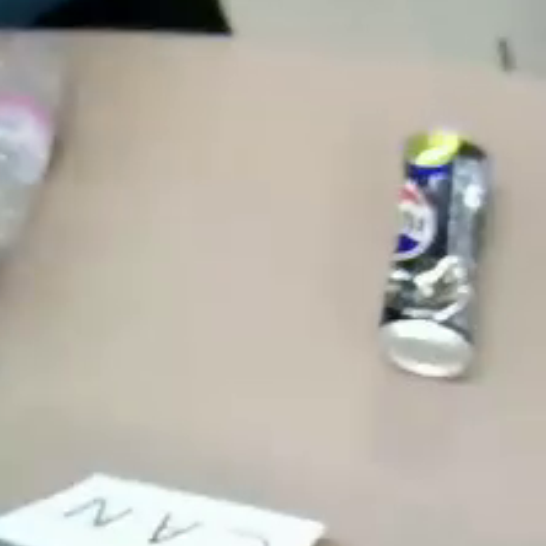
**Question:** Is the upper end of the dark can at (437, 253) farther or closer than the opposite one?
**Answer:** farther

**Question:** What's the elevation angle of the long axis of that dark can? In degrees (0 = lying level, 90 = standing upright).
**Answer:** 1°

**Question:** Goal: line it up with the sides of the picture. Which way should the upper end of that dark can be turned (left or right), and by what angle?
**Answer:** turn it 8° left

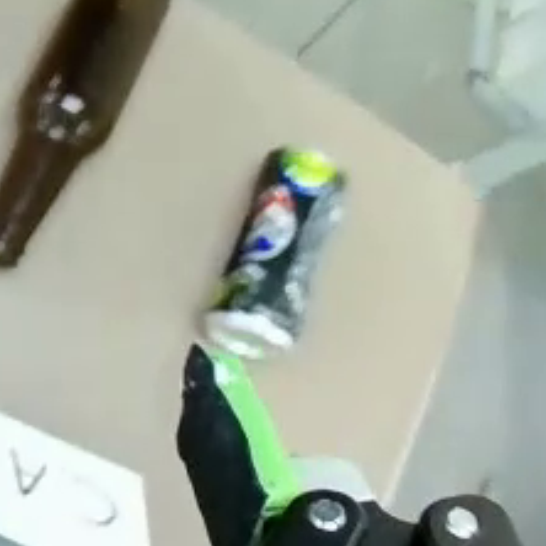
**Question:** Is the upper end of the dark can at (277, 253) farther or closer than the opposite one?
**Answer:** farther

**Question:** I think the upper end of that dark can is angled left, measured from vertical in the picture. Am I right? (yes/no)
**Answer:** no

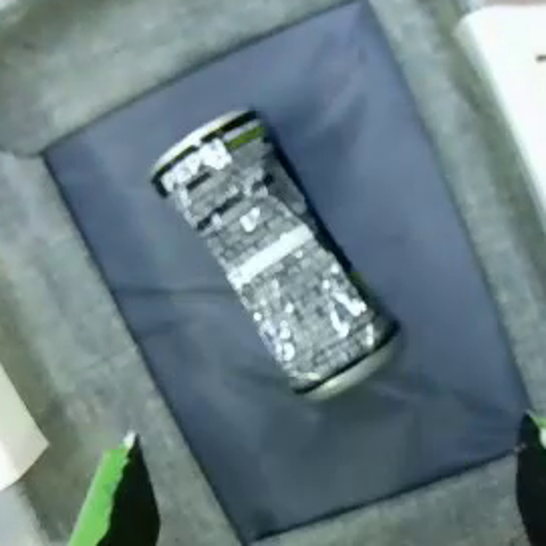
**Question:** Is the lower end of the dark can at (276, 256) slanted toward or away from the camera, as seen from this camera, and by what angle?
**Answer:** 2° away from the camera

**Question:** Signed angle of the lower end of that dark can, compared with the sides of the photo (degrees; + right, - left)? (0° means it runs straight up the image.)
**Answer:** 32

